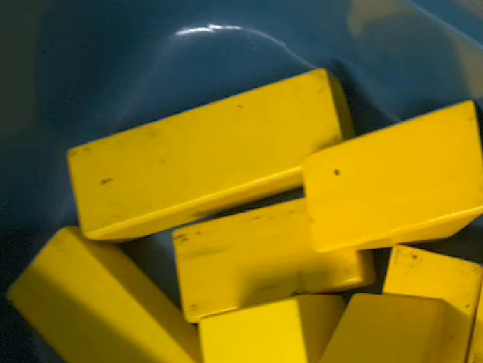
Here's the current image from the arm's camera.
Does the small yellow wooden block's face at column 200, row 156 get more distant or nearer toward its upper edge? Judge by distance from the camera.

more distant

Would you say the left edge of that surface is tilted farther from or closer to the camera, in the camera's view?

farther

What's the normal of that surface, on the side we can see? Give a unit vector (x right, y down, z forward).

x=-0.54, y=-0.22, z=-0.82

